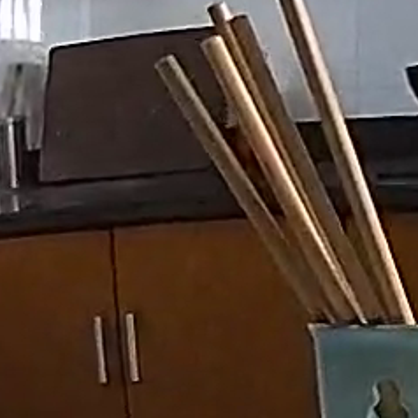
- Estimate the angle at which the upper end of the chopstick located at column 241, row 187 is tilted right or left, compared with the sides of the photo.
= 32° left
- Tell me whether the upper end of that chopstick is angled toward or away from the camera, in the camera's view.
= toward
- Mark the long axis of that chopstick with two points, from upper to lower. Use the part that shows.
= column 162, row 55 and column 324, row 317
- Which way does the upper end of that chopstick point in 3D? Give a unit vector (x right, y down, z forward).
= (-0.54, -0.82, -0.17)
